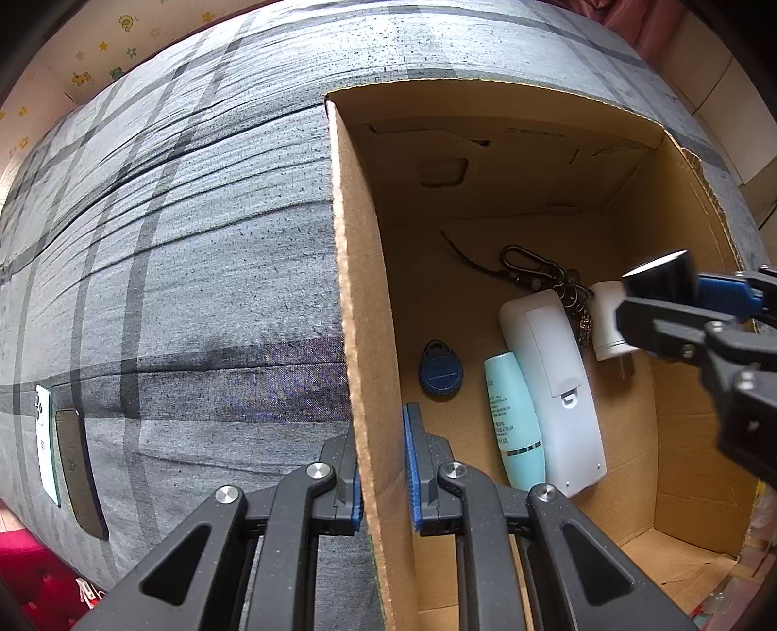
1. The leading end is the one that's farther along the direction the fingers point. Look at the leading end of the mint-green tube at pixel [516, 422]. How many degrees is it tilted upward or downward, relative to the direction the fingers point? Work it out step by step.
Ends: upper [497, 355]; lower [530, 489]
Axis, lower to upper (right, down, forward): (-0.23, -0.91, 0.35)
Fingers: (-0.03, -0.20, 0.98)
Result: 57° upward.
